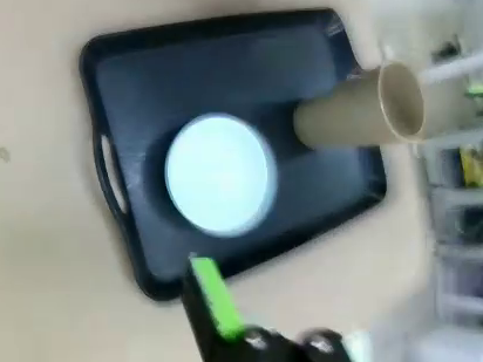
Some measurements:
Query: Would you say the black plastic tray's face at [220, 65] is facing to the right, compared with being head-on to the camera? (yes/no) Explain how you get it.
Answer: Normal (right, down, forward): x=0.51, y=-0.05, z=-0.86
Result: yes
